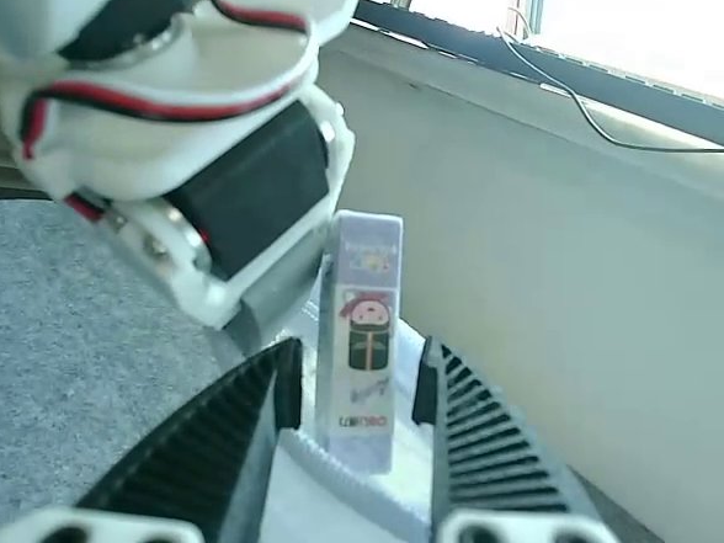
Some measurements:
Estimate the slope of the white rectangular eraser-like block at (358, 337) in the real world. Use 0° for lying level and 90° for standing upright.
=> 58 degrees
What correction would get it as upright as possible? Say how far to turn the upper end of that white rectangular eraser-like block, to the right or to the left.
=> Turn it right by 21 degrees
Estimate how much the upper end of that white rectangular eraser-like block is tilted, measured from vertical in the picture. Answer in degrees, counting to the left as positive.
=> -3
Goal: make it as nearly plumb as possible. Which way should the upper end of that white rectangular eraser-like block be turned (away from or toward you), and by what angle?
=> Turn it toward me by 26 degrees
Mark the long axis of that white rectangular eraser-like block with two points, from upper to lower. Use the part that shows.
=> (365, 212) and (352, 472)
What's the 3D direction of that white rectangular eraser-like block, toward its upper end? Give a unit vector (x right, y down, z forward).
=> [0.05, -1.00, 0.07]
